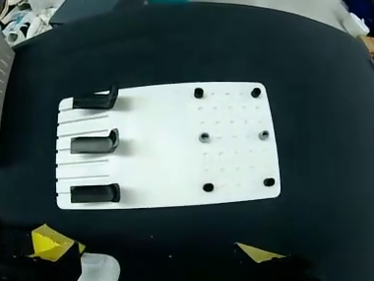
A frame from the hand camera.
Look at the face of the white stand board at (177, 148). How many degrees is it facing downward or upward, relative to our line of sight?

11 degrees up

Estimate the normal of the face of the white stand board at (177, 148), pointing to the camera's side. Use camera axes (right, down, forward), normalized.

x=0.05, y=-0.22, z=-0.97

